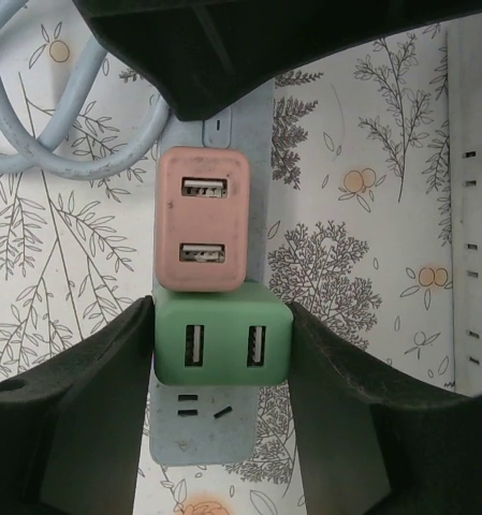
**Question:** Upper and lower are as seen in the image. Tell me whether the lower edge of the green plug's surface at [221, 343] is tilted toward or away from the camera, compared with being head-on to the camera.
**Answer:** Away

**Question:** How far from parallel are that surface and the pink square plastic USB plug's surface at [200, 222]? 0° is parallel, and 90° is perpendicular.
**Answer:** 1°

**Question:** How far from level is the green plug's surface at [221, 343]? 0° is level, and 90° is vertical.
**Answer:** 2°

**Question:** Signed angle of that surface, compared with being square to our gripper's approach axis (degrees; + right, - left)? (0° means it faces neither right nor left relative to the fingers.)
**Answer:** 11

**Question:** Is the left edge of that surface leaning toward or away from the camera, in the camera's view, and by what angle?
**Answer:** Toward by 8°

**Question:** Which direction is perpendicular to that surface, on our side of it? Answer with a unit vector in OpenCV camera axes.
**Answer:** (0.18, 0.12, -0.98)

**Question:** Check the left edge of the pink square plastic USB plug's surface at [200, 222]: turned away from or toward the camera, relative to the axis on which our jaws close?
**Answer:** Toward

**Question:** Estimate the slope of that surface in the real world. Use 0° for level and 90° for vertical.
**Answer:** 1°

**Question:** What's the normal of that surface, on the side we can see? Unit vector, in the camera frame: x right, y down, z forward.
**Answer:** (0.19, 0.10, -0.98)

